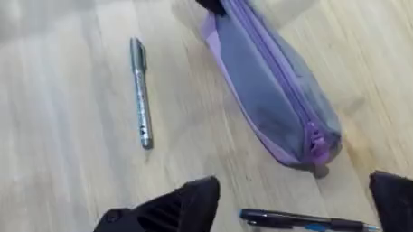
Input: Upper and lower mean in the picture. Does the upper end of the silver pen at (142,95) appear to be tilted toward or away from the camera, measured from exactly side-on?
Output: away from the camera
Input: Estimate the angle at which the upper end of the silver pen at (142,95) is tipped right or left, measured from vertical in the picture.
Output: 6° left
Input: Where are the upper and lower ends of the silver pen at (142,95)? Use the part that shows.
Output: (136,38) and (147,149)
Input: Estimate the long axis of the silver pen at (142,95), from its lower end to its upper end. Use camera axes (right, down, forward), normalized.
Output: (-0.13, -0.89, 0.45)
